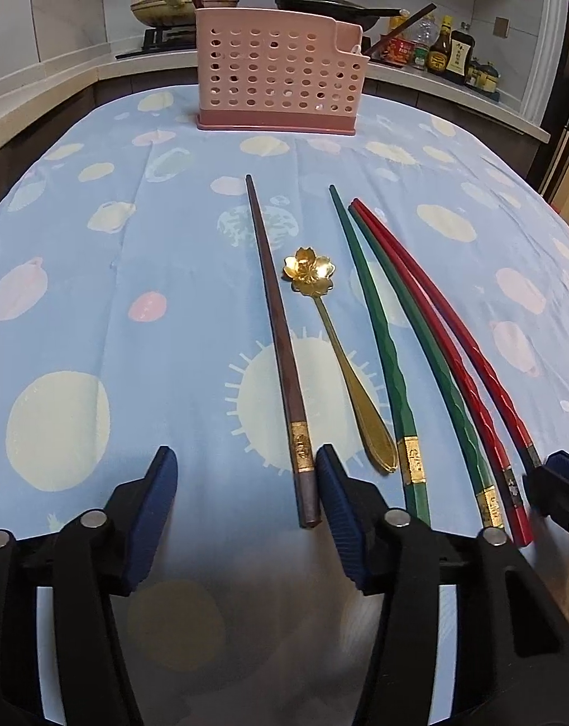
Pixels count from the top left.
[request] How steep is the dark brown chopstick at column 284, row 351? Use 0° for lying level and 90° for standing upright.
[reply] 0 deg
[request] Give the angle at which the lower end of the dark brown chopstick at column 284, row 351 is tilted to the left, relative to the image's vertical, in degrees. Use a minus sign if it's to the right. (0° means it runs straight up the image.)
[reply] -11
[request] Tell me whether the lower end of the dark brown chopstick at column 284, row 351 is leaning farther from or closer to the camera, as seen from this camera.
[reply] closer to the camera
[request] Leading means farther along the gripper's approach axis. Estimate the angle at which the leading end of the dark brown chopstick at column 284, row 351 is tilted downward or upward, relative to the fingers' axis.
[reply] upward by 42 deg
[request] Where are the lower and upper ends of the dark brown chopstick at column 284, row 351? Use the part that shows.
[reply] column 312, row 528 and column 247, row 175
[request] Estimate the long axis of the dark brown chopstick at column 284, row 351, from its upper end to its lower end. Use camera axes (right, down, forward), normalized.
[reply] [0.15, 0.84, -0.52]
